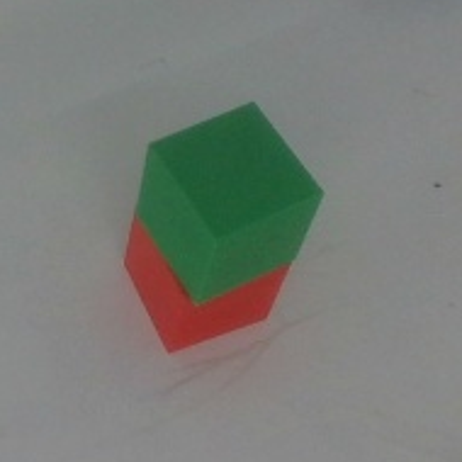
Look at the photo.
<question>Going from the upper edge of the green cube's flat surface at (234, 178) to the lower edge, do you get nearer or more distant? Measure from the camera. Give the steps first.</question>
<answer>Normal (right, down, forward): x=0.14, y=-0.49, z=-0.86
Result: Nearer.</answer>
